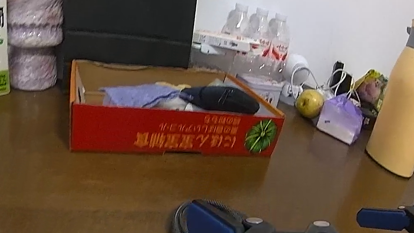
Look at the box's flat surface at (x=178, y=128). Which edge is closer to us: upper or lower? the upper edge
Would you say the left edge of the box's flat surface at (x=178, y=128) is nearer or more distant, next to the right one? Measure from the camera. nearer
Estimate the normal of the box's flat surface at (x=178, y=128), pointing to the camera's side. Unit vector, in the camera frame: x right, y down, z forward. [0.36, 0.45, -0.82]
